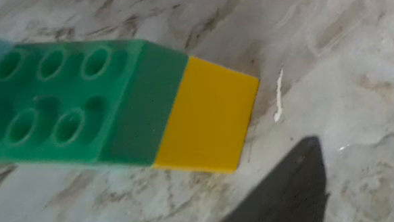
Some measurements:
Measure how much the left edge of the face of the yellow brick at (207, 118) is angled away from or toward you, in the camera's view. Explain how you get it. Normal (right, down, forward): (0.72, 0.14, -0.68)
Result: Toward by 47 deg
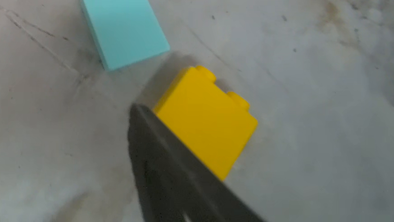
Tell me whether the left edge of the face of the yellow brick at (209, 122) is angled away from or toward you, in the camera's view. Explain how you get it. Normal (right, down, forward): (0.35, -0.01, -0.94)
Result: Toward
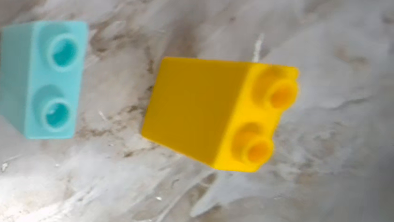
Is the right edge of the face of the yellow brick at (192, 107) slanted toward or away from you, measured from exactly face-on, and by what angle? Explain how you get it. Normal (right, down, forward): (-0.73, -0.09, -0.68)
Result: Toward by 48 deg
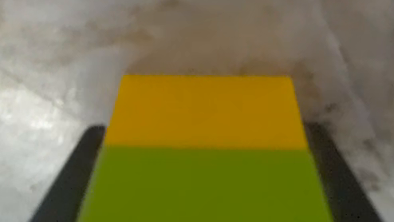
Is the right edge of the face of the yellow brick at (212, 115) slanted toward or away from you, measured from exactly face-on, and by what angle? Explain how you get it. Normal (right, down, forward): (0.03, -0.86, -0.50)
Result: Away by 4 deg
